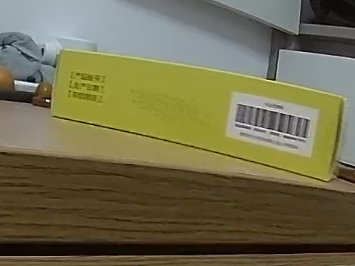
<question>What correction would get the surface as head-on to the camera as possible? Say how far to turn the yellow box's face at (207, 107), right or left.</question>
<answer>Turn it right by 19 degrees</answer>
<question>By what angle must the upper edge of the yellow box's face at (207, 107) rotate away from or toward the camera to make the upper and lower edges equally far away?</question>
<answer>Turn it toward the camera by 6 degrees</answer>
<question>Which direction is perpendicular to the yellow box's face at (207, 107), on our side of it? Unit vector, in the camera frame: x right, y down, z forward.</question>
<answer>(-0.37, -0.06, -0.93)</answer>
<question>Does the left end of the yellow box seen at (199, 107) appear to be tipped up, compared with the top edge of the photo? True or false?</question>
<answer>True</answer>
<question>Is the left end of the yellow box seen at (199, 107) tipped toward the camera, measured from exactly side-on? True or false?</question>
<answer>False</answer>
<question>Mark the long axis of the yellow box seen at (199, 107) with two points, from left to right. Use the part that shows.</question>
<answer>(55, 77) and (340, 144)</answer>
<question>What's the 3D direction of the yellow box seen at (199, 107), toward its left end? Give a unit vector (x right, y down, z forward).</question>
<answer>(-0.90, -0.21, 0.37)</answer>
